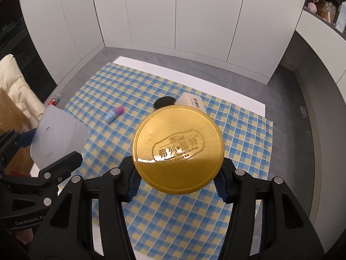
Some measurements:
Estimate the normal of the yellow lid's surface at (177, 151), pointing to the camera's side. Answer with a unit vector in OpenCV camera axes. x=-0.06, y=-0.21, z=-0.98
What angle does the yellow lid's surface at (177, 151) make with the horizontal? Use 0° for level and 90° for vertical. 15°
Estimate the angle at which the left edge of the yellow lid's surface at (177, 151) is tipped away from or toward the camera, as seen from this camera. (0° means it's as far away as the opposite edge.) away from the camera by 2°
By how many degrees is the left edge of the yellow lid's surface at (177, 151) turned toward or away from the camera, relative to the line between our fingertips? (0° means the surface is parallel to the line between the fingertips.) away from the camera by 2°
